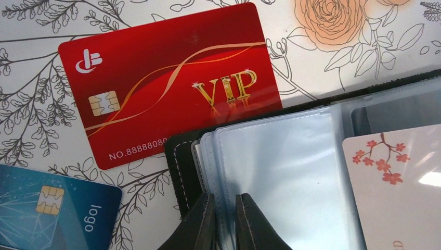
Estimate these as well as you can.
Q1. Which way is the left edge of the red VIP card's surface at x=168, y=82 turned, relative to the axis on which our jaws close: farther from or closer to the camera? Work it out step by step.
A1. Normal (right, down, forward): x=0.17, y=0.04, z=-0.98
Line between the fingertips: x=1.00, y=-0.01, z=-0.03
Result: Closer.

